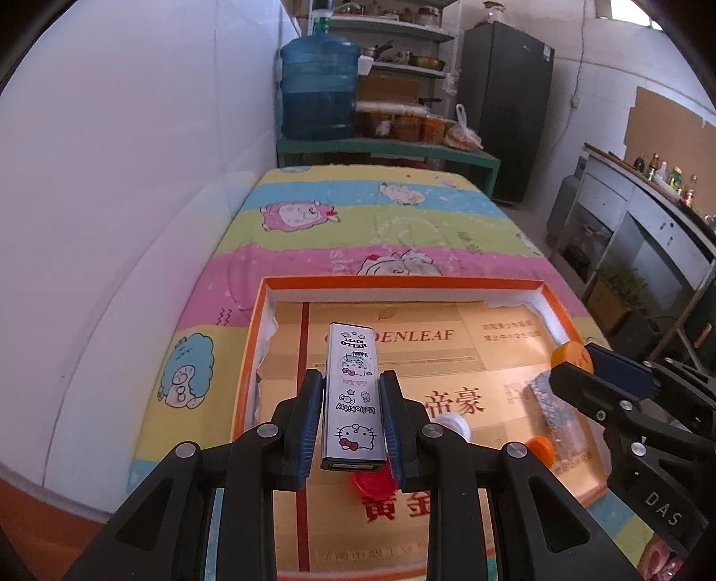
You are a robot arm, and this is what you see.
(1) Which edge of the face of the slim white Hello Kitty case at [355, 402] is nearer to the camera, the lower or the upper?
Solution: the lower edge
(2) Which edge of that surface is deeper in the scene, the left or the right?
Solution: the right edge
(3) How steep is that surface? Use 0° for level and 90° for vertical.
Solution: 11°
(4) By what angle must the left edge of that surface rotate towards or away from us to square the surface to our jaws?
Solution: turn it 11° away from us
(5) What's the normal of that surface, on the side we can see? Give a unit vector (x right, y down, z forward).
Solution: x=0.21, y=-0.80, z=-0.57
